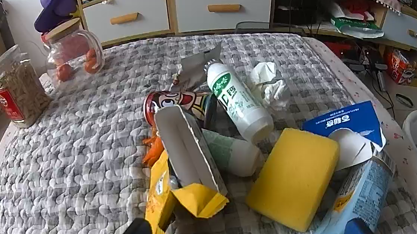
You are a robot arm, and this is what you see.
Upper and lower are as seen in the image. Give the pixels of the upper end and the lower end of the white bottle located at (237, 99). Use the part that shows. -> (209, 61) and (264, 138)
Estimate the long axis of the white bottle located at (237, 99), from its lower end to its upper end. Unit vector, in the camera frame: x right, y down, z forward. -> (-0.45, -0.74, 0.50)
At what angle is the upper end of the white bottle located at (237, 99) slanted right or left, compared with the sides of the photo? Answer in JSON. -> {"direction": "left", "degrees": 35}
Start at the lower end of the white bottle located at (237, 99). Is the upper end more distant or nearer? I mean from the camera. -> more distant
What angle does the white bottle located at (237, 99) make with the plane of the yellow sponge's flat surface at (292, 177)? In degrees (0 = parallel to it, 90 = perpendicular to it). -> 16 degrees
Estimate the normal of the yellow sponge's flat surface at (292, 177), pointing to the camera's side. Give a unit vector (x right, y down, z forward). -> (-0.47, -0.56, -0.68)
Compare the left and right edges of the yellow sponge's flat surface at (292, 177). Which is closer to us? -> the right edge
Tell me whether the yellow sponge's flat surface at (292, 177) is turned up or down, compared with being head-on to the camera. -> up
